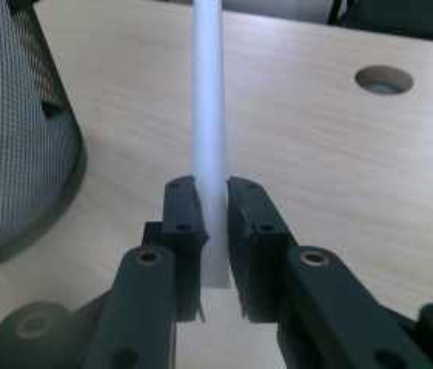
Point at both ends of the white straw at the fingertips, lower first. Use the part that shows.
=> (218, 286) and (204, 0)
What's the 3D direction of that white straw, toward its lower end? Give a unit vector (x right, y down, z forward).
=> x=0.05, y=0.96, z=-0.28
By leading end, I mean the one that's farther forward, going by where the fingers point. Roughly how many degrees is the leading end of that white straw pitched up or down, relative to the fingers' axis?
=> Up by 56 degrees
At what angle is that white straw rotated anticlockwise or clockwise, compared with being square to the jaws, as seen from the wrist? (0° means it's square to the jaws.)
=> Anticlockwise by 1 degree
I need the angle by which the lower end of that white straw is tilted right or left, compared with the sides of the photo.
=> Right by 3 degrees
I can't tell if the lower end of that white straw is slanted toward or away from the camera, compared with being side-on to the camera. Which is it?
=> Toward the camera
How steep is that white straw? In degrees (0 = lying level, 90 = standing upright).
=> 23 degrees
